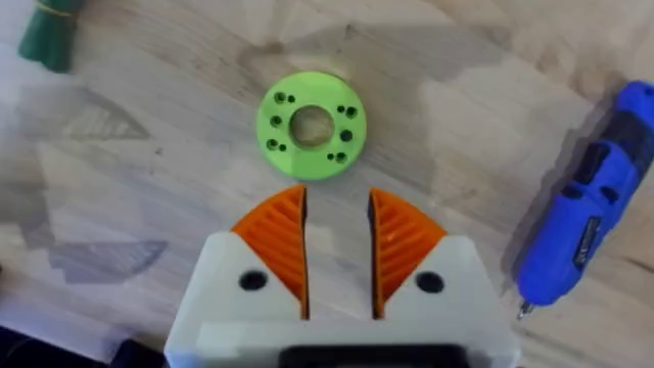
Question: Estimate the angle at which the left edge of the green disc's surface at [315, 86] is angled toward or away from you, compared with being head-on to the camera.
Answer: away from me by 2°

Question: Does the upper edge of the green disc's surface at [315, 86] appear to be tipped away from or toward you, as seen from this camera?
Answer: toward me

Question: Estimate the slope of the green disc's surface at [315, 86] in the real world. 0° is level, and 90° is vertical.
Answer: 2°

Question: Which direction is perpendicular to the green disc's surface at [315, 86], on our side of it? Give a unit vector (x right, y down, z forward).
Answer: [-0.01, 0.39, -0.92]

